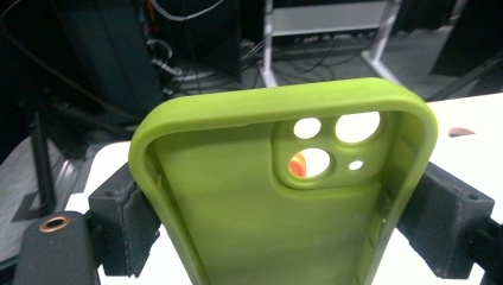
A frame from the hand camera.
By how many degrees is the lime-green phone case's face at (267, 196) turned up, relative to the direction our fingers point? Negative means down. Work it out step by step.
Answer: Normal (right, down, forward): (0.05, 0.52, -0.85)
Fingers: (0.00, -0.30, 0.95)
Result: -14
